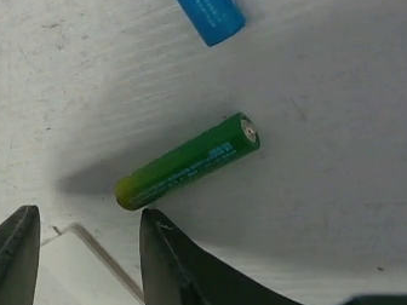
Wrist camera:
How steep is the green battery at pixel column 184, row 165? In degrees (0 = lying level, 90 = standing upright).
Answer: 1 degree.
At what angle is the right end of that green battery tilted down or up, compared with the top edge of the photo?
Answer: 29 degrees up.
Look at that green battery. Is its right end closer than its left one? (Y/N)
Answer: Y
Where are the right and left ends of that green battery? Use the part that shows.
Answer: column 254, row 125 and column 118, row 202
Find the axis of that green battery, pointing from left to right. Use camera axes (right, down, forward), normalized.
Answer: [0.77, -0.45, -0.46]
